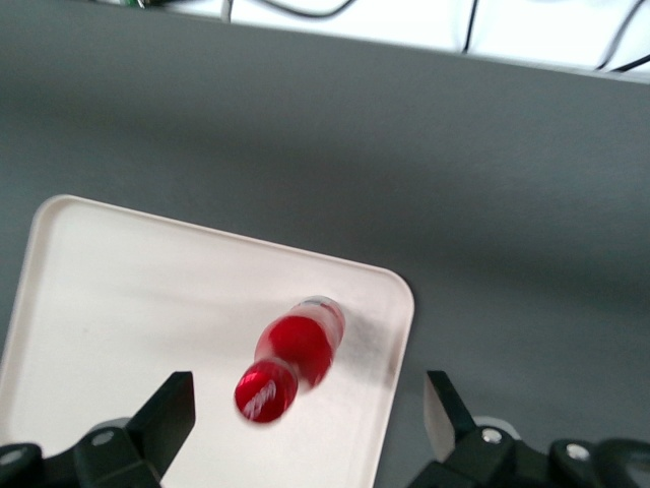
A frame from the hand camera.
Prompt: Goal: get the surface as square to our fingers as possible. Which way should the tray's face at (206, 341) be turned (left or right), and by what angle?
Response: Turn it right by 5 degrees

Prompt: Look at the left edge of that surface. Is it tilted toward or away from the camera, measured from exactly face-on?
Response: Away

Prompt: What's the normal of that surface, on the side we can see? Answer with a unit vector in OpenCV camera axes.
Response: (-0.10, -0.02, -0.99)

